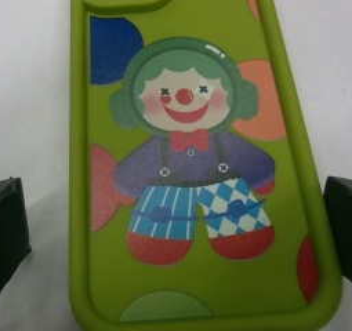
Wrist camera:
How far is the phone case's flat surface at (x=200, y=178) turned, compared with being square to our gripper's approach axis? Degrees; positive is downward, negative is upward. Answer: -35
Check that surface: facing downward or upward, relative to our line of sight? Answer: Upward.
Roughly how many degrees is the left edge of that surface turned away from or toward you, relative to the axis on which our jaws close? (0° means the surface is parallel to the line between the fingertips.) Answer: 2° away from me.
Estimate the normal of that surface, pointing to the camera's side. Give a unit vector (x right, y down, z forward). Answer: [0.06, -0.31, -0.95]
